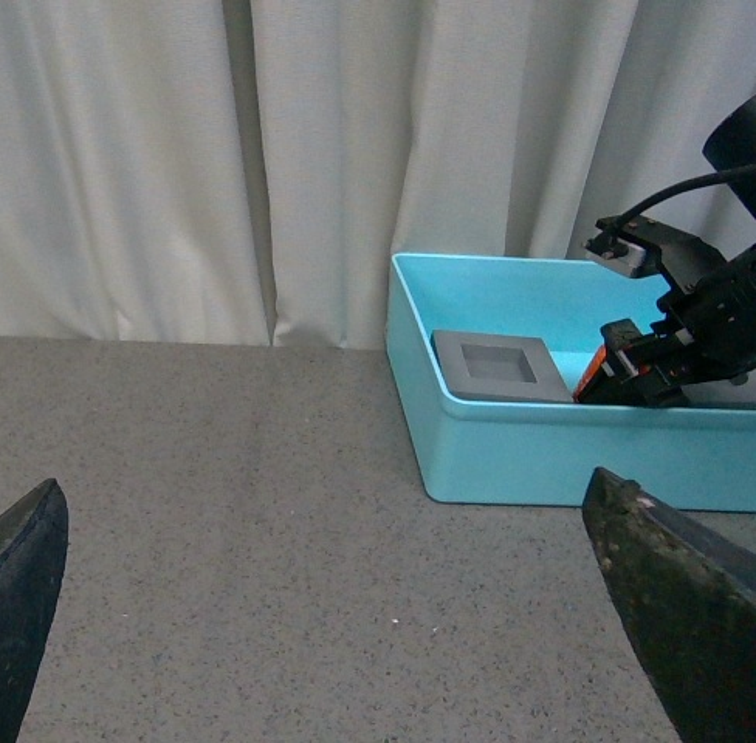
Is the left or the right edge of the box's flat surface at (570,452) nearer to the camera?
Left.
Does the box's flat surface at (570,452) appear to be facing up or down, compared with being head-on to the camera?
Down.
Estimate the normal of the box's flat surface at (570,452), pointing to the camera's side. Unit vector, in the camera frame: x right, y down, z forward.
x=0.09, y=0.64, z=-0.76
